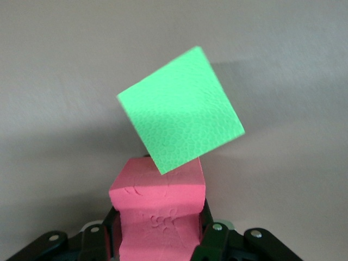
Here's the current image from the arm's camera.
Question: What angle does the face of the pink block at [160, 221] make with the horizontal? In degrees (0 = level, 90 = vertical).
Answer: 6°.

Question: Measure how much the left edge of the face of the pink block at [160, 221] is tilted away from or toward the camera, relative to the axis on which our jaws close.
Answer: Away from the camera by 2°.

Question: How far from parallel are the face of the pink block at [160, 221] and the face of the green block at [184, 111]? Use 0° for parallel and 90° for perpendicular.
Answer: 6°.

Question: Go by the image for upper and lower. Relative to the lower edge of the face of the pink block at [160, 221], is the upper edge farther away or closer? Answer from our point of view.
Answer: Closer.

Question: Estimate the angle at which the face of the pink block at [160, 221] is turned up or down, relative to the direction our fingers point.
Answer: Down by 1°.

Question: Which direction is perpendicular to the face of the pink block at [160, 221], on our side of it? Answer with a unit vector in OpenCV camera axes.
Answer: x=-0.03, y=0.13, z=-0.99

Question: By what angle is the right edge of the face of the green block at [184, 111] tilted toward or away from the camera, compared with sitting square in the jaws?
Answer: Toward the camera by 8°.

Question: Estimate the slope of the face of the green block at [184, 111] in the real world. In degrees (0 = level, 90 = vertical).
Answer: 1°.

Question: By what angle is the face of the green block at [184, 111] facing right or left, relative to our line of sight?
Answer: Left by 5°.

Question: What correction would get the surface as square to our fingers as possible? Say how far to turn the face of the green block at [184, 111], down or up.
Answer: Turn it up by 1°.

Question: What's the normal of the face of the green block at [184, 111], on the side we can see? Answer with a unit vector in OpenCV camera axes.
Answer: x=-0.13, y=0.13, z=-0.98

